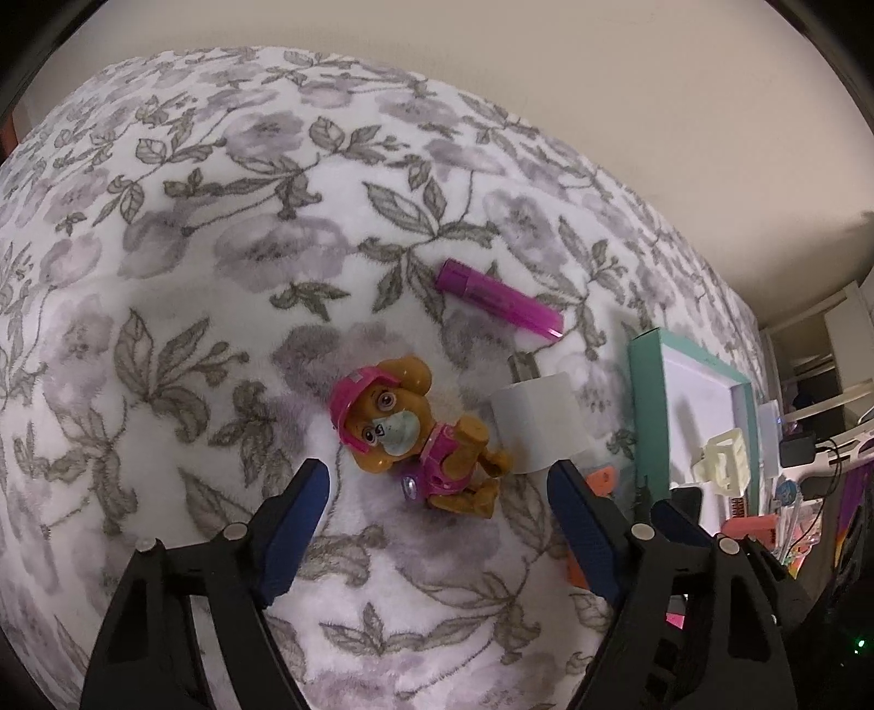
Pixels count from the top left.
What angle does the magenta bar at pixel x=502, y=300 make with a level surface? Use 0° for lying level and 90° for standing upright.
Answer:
1°
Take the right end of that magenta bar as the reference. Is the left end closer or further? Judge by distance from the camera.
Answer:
closer
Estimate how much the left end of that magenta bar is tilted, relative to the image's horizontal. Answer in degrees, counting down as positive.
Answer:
-26
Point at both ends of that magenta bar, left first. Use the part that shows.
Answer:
x=440, y=270 and x=563, y=332
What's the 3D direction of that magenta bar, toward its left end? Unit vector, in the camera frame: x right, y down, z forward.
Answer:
(-0.90, -0.37, -0.21)
